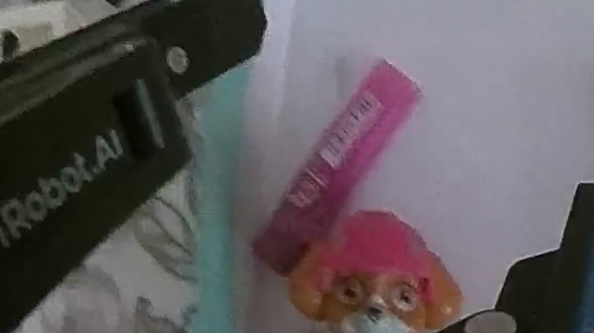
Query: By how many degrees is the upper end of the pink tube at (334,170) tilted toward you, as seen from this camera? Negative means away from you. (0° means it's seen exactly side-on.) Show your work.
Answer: Ends: upper (403,74); lower (269,267)
Axis, lower to upper (right, down, forward): x=0.57, y=-0.79, z=-0.22
Result: 11
